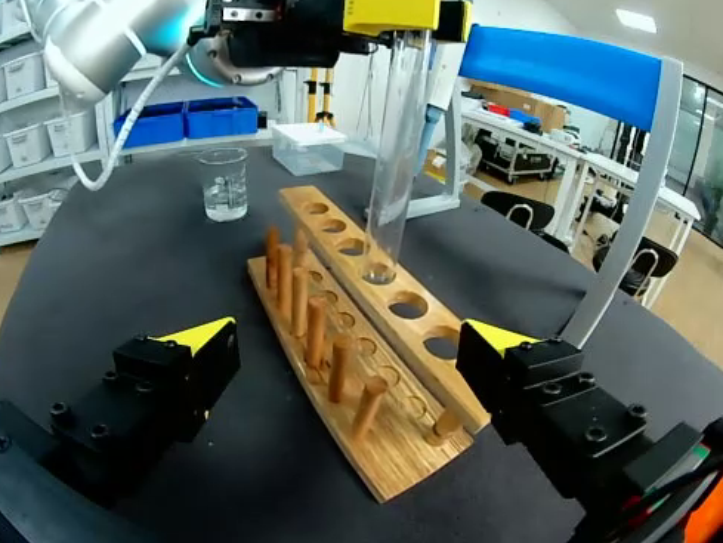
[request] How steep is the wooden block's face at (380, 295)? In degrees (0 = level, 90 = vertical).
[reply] 1°
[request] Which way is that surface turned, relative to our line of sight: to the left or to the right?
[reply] to the right
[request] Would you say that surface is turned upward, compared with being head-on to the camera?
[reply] yes
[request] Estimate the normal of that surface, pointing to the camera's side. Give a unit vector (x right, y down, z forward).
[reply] (0.08, -0.78, -0.62)
